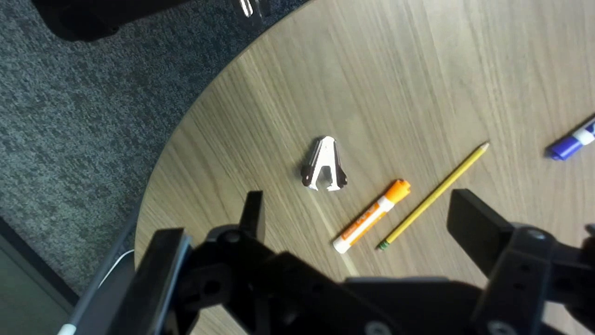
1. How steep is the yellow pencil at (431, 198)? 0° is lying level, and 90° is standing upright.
0°
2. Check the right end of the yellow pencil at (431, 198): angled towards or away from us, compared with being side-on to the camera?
Towards
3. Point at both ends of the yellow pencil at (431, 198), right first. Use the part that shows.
(488, 142) and (379, 249)
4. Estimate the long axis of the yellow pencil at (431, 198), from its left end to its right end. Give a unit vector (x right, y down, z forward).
(0.57, -0.73, -0.38)
